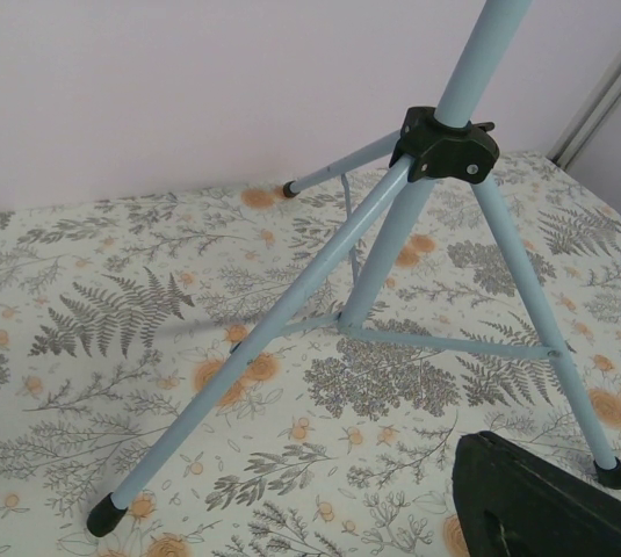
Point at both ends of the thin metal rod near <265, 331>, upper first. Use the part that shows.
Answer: <413, 159> and <114, 504>
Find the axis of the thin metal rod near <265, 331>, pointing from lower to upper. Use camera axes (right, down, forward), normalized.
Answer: x=0.65, y=-0.76, z=-0.03
